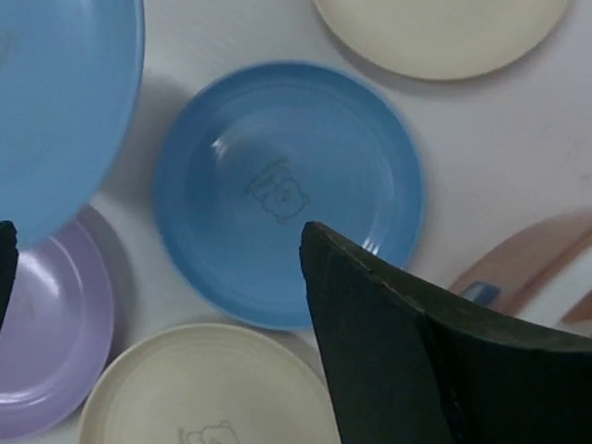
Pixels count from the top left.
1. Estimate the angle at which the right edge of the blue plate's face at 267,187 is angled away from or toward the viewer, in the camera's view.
Away from the viewer by 3 deg
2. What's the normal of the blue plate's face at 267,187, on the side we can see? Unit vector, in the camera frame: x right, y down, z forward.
[0.11, 0.02, -0.99]
